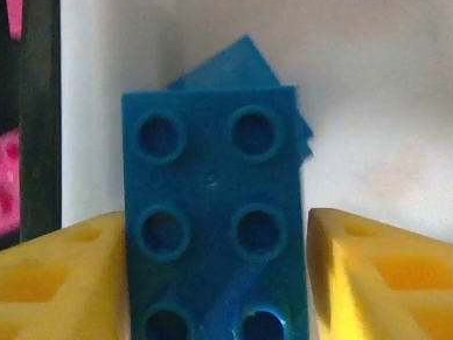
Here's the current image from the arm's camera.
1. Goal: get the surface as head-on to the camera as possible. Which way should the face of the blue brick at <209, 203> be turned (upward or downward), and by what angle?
turn it 11 degrees upward
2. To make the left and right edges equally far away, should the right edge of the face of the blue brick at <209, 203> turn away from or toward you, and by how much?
turn it 3 degrees away from me
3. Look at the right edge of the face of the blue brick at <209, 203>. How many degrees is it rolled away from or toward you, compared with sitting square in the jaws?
2 degrees toward me
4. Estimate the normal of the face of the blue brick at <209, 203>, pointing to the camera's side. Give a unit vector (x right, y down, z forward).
x=-0.01, y=0.13, z=-0.99
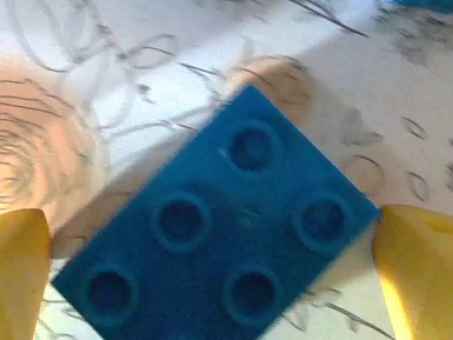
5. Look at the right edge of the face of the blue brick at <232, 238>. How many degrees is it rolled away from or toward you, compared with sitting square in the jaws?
3 degrees away from me
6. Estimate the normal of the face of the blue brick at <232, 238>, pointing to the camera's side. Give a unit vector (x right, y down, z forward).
x=0.08, y=0.05, z=-1.00
